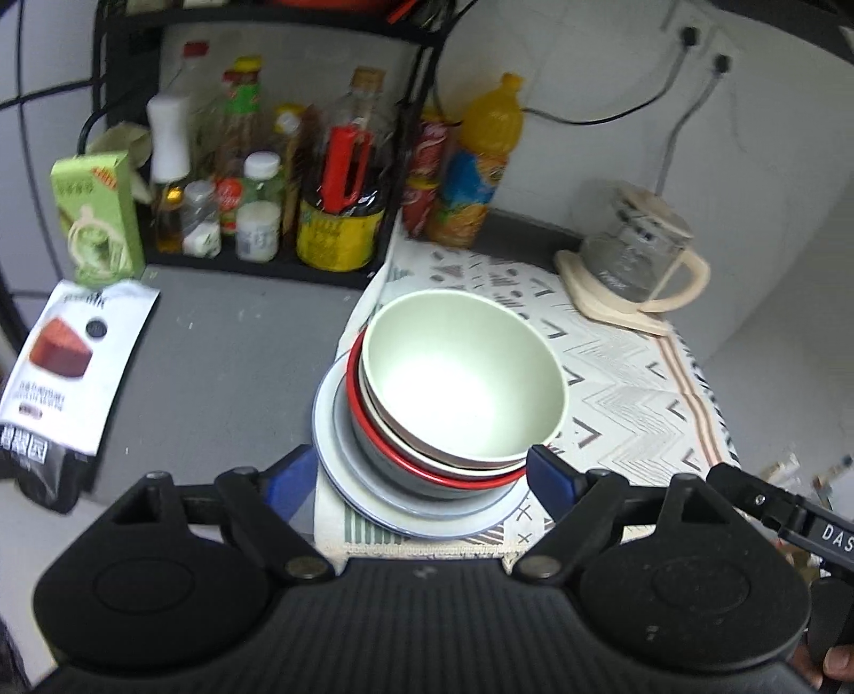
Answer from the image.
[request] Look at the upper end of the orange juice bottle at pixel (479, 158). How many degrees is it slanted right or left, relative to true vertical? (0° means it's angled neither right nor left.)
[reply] 0 degrees
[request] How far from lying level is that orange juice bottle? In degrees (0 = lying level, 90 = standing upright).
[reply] 83 degrees
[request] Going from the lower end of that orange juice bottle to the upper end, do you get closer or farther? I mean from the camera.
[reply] closer
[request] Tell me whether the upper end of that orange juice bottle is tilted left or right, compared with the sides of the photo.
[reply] right
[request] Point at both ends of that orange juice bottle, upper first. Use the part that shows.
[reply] (513, 73) and (444, 246)
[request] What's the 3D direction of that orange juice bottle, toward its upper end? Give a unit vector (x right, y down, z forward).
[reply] x=0.30, y=-0.70, z=-0.65
